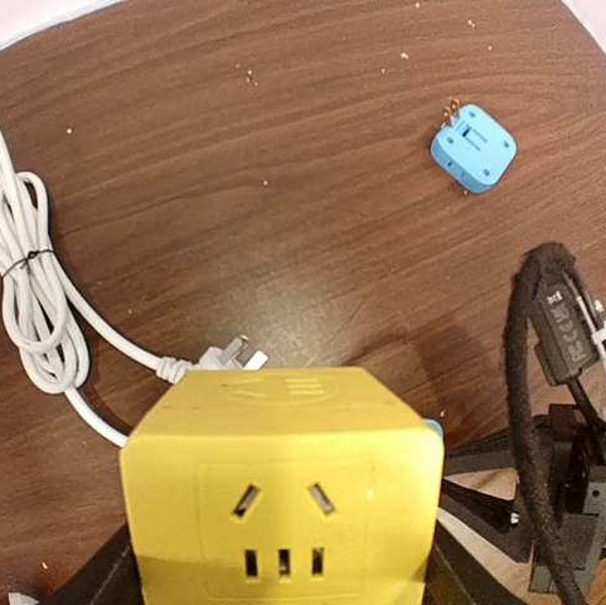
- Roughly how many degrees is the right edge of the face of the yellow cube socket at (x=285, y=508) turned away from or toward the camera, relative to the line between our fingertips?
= Away by 3°.
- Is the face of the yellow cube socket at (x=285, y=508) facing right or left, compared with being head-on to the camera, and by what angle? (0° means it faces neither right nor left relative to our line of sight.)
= Right by 3°.
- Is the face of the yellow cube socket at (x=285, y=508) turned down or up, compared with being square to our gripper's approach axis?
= Up.
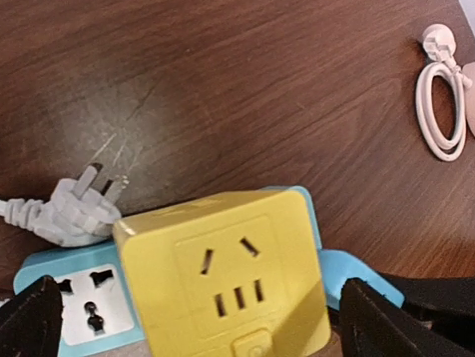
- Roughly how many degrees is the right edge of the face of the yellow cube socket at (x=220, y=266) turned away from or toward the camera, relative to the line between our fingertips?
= Away by 17°.
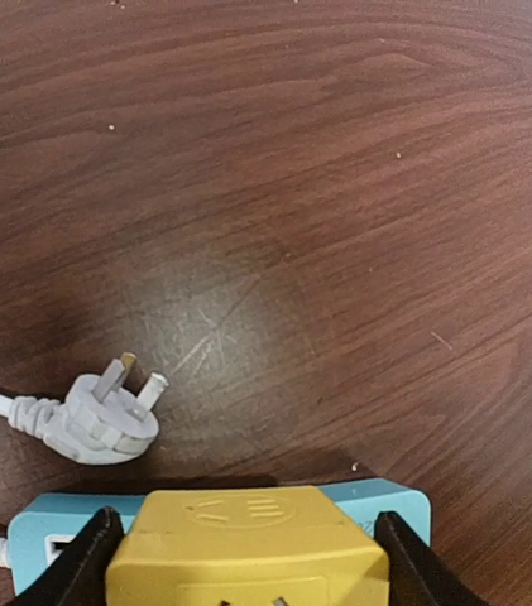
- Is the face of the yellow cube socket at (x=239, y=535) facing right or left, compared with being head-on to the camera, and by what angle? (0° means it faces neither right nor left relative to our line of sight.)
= Left by 4°.
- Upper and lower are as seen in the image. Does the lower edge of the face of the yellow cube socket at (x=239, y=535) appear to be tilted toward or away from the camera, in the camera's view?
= Toward.
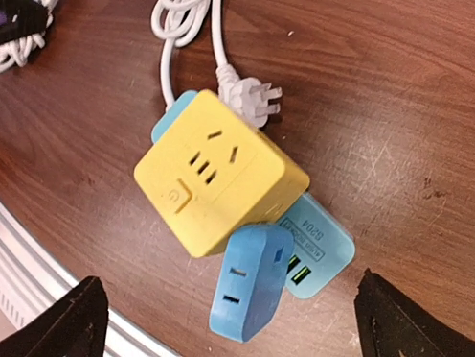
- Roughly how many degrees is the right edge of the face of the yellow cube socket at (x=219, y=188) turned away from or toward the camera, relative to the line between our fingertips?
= Toward by 23°.
